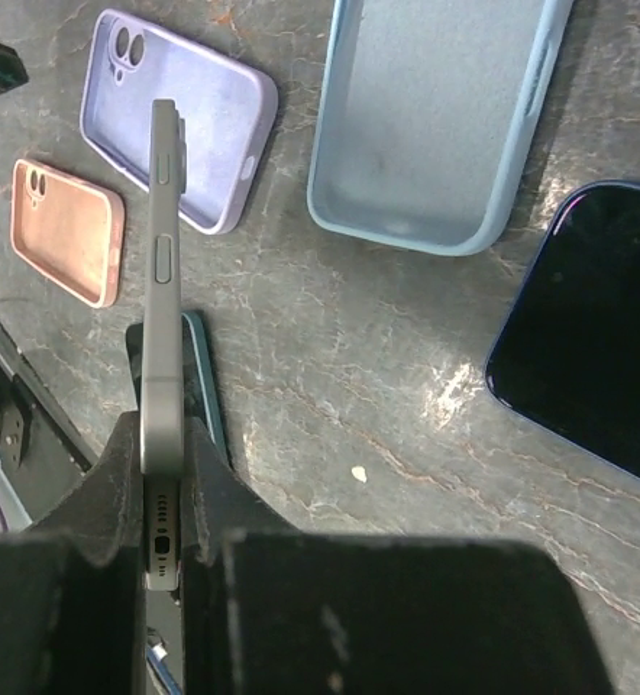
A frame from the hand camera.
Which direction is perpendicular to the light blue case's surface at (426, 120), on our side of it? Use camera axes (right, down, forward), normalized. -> [-0.63, 0.13, -0.76]
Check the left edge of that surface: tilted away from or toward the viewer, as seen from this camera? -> Away from the viewer.
